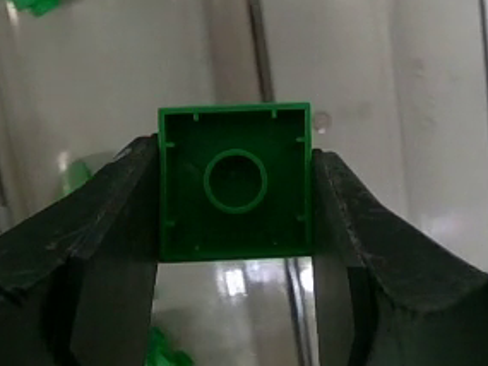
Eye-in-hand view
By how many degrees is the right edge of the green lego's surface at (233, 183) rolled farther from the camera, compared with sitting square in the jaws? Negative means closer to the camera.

5

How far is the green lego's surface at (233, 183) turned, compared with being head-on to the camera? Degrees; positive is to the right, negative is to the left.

2

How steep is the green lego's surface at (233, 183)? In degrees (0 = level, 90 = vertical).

20°

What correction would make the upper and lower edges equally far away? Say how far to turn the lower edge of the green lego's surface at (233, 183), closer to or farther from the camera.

Turn it closer to the camera by 2°

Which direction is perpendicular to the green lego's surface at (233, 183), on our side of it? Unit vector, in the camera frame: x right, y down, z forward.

x=0.05, y=0.03, z=-1.00

